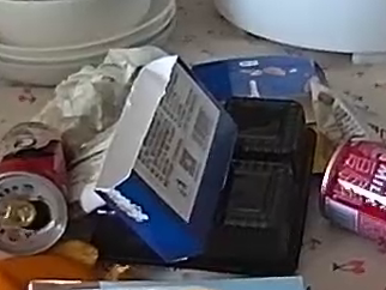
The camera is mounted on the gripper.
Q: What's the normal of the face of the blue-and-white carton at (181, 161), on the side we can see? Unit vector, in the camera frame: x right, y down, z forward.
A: x=0.78, y=-0.31, z=-0.54
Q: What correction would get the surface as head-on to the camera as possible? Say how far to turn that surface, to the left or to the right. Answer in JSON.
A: {"turn": "left", "degrees": 54}
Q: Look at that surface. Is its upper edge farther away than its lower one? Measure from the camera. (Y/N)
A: Y
